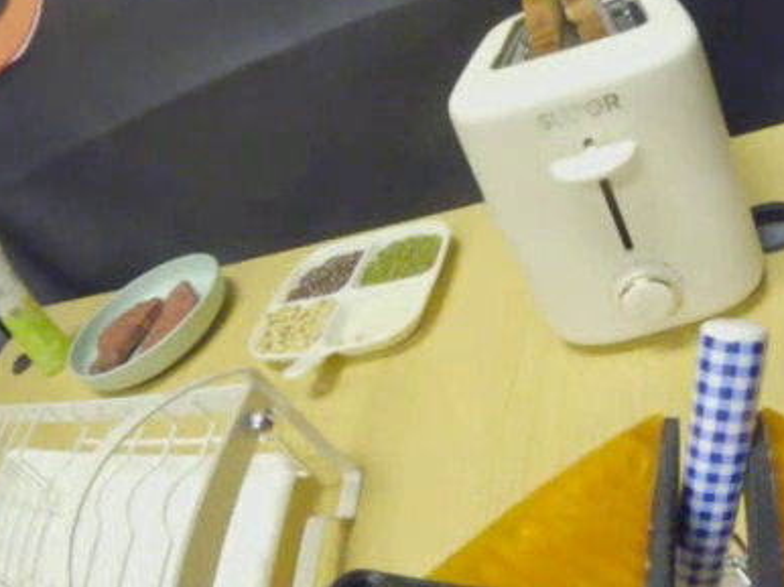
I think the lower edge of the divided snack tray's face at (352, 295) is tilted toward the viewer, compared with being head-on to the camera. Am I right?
Yes.
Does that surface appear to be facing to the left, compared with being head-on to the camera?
Yes.
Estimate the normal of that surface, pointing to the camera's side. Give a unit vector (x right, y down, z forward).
(-0.45, -0.76, -0.47)
